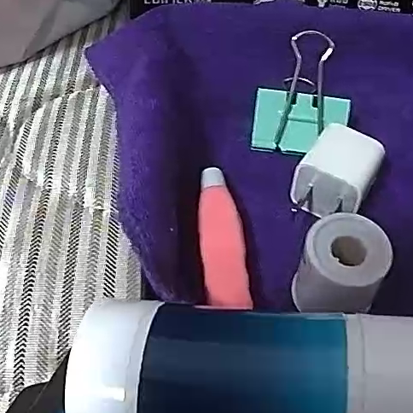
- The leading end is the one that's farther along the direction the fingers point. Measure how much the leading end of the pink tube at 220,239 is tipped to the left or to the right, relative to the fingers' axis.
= Left by 12 degrees
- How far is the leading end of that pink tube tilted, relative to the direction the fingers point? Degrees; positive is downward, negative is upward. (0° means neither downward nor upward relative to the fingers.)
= -36
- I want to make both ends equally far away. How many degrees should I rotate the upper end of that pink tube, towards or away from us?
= Turn it towards us by 35 degrees
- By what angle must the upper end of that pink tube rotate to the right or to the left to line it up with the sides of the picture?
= Turn it right by 7 degrees
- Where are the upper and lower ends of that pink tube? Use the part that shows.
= 211,167 and 229,311
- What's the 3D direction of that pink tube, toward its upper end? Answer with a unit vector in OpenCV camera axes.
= (-0.08, -0.79, 0.61)
